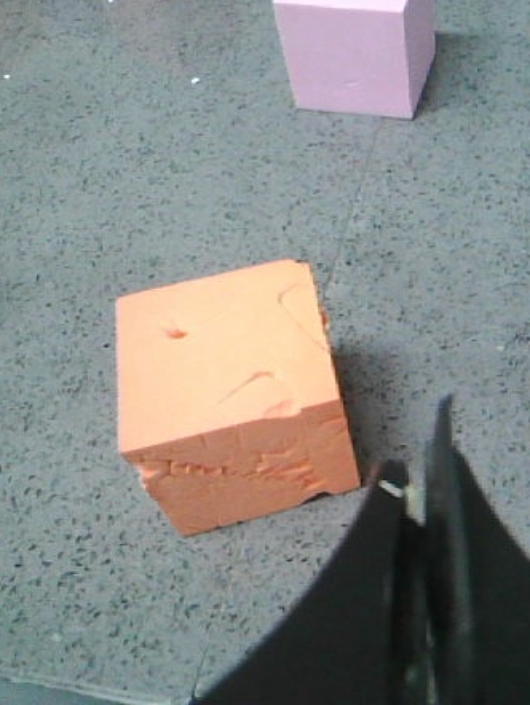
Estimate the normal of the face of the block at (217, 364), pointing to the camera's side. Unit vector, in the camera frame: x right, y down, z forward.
[-0.19, -0.58, -0.79]
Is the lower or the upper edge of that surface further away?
the upper edge
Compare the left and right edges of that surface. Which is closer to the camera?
the right edge
